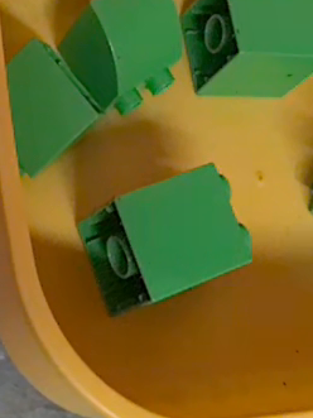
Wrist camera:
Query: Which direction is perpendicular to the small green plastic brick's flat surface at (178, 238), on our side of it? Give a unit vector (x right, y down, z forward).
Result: [0.45, -0.22, -0.87]
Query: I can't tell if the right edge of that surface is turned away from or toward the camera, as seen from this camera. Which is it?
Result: Away
